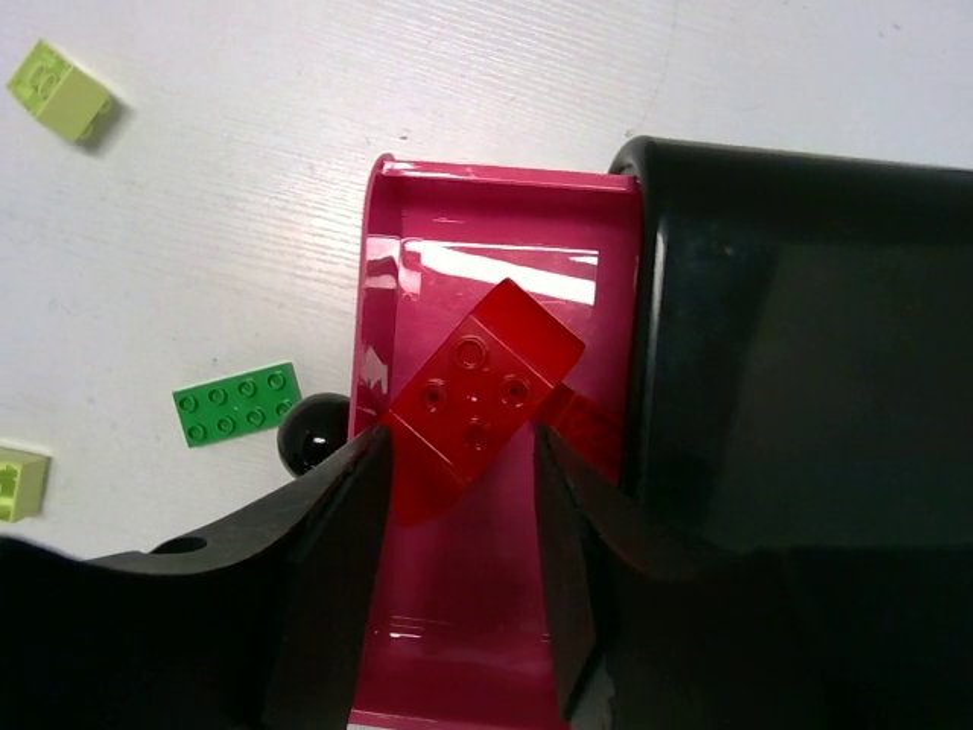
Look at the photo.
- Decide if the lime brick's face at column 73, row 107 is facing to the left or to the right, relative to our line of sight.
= right
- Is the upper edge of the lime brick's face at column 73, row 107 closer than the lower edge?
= yep
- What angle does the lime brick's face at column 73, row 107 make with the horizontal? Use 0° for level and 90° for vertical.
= 58 deg
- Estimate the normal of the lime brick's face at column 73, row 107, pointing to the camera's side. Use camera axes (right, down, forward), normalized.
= x=0.65, y=0.61, z=-0.46
